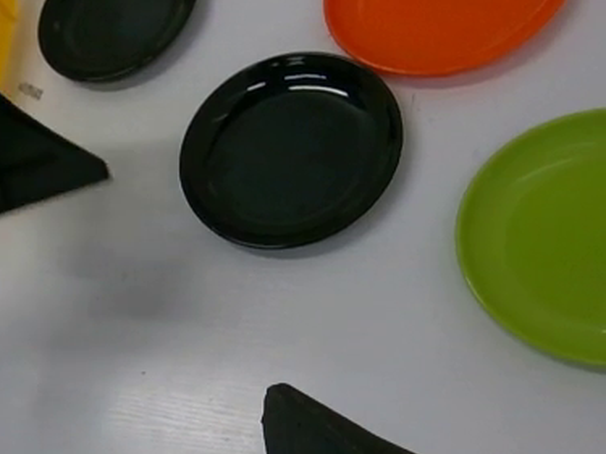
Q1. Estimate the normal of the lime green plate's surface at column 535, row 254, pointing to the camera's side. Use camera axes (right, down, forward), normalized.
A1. [-0.13, -0.40, -0.91]

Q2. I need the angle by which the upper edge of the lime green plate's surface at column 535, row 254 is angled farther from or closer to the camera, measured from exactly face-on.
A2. farther by 21 deg

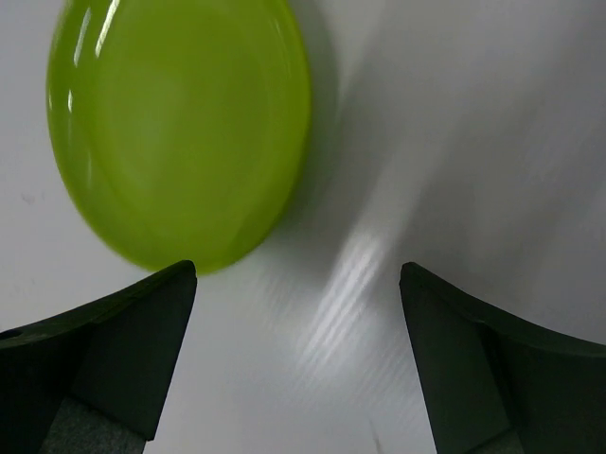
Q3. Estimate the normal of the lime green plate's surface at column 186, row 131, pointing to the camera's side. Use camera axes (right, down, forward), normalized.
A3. [-0.43, 0.15, -0.89]

